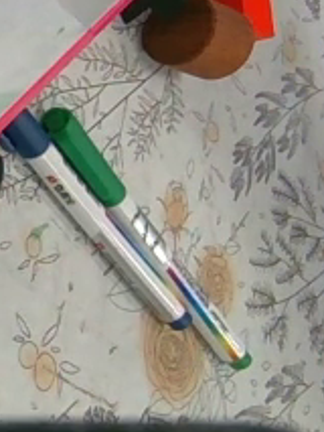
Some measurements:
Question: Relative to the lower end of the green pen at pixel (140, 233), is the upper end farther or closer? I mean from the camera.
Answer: closer

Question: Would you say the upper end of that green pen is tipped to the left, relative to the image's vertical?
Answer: yes

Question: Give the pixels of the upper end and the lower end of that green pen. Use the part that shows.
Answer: (48, 111) and (243, 368)

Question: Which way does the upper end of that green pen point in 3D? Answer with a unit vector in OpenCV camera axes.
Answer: x=-0.42, y=-0.64, z=-0.65

